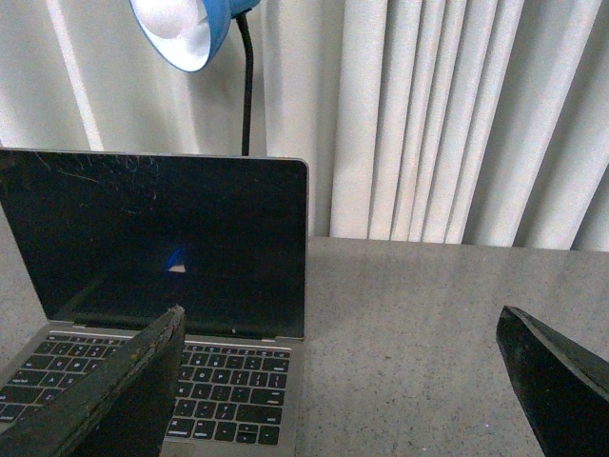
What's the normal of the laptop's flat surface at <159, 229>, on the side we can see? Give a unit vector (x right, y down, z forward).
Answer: (-0.07, 0.53, -0.85)
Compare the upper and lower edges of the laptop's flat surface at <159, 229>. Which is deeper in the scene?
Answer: Lower
